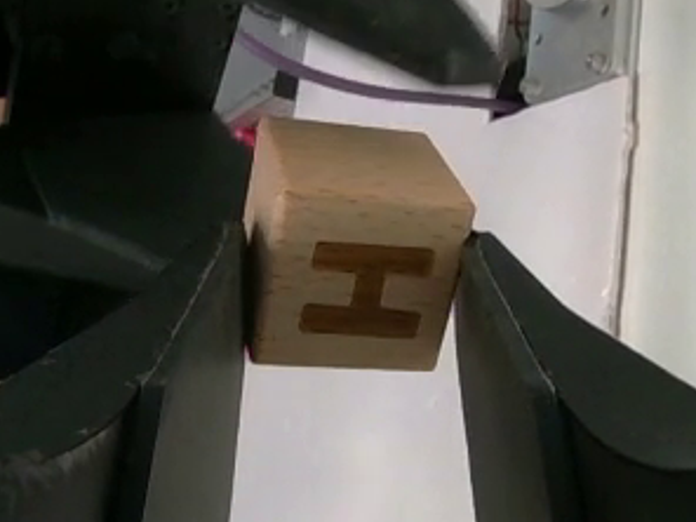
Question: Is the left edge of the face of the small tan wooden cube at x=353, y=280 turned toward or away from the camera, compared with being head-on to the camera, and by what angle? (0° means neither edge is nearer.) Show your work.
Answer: Normal (right, down, forward): [0.07, 0.54, -0.84]
Result: 5° toward the camera.

